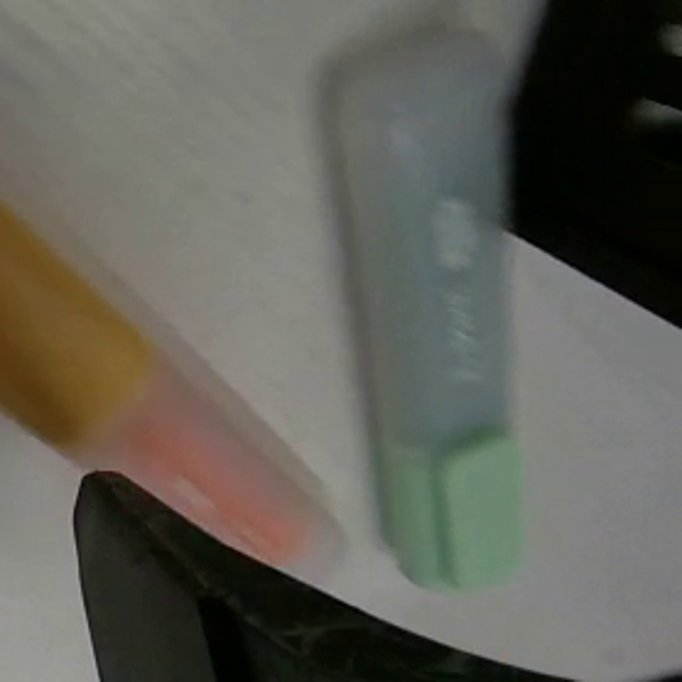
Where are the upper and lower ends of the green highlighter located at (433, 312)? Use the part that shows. (408, 34) and (457, 589)
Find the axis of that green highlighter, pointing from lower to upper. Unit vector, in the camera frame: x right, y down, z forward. (-0.12, -0.79, -0.60)
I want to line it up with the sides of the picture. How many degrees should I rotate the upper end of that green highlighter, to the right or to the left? turn it 5 degrees to the right
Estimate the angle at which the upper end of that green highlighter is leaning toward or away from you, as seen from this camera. 39 degrees toward me
